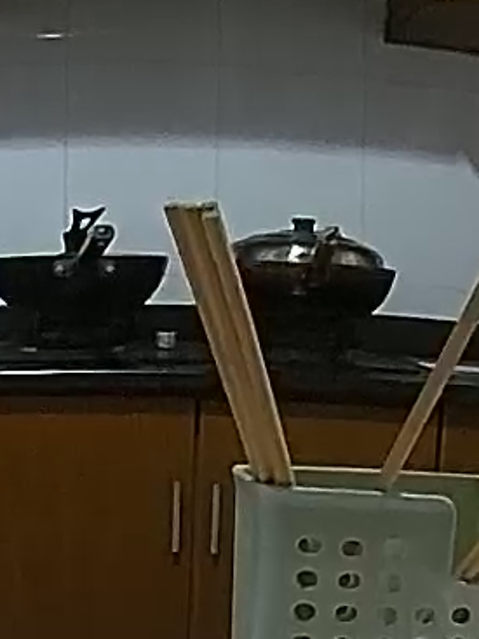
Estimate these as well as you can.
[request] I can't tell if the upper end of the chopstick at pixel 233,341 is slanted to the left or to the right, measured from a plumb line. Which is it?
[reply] Left.
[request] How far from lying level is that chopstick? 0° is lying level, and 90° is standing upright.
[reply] 64 degrees.
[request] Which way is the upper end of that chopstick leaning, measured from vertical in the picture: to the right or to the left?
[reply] Left.
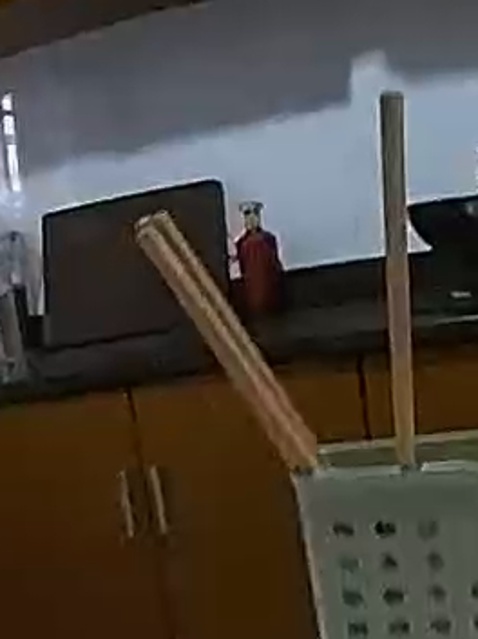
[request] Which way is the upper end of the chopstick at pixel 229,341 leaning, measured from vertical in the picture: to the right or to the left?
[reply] Left.
